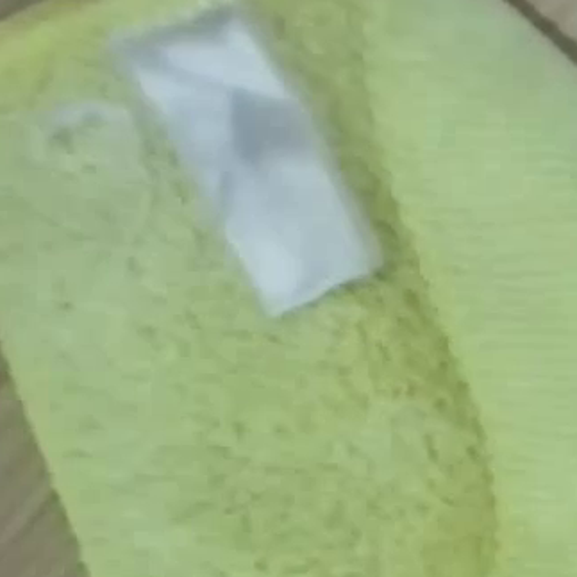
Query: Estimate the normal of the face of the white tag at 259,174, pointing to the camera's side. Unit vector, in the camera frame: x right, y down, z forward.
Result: (-0.50, -0.07, -0.86)
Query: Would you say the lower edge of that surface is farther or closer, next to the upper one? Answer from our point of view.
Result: Closer.
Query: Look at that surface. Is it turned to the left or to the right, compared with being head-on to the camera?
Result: To the left.
